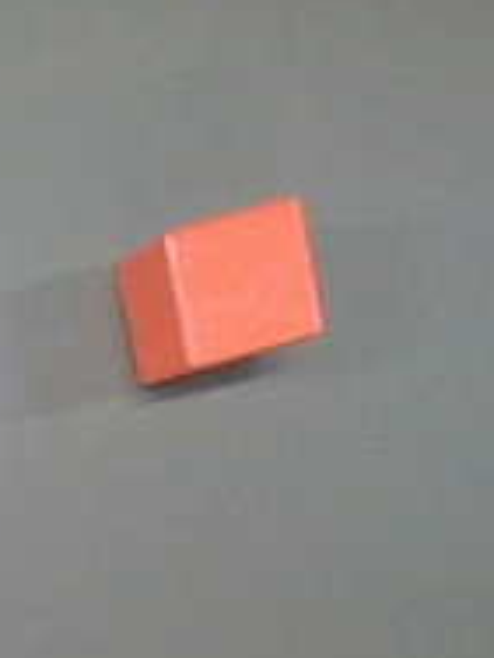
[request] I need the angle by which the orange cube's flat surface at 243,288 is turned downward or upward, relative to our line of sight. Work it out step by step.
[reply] Normal (right, down, forward): x=0.38, y=-0.11, z=-0.92
Result: Up by 8°.
